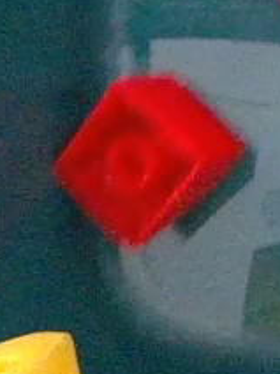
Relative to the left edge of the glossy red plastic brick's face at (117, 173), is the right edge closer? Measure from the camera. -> yes
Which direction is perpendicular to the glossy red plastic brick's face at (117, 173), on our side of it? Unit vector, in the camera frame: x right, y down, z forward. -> x=-0.29, y=0.00, z=-0.96
